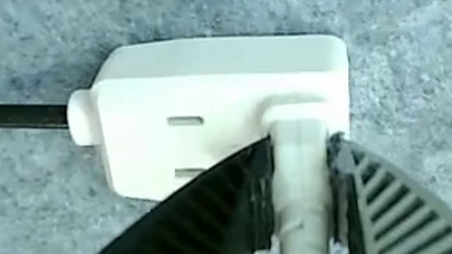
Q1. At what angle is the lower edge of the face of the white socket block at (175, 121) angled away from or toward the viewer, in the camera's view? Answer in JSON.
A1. {"direction": "away", "degrees": 33}

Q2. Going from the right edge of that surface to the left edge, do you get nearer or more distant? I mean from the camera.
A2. more distant

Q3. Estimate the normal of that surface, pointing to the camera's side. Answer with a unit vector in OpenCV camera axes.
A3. [-0.17, 0.54, -0.82]

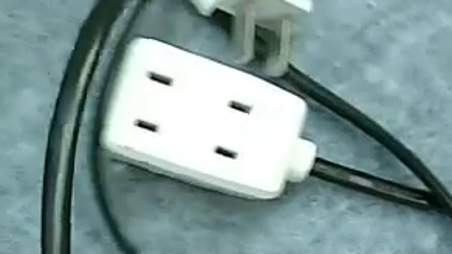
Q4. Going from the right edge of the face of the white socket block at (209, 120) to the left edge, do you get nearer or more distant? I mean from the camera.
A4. nearer

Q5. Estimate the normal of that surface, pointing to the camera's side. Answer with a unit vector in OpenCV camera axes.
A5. [0.26, -0.09, -0.96]

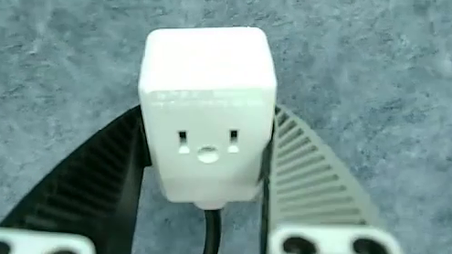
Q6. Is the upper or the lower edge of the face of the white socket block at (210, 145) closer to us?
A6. upper

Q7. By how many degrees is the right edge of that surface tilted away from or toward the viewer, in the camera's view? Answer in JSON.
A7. {"direction": "away", "degrees": 3}

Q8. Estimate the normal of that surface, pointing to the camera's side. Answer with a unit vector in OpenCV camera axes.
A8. [0.06, 0.72, -0.69]

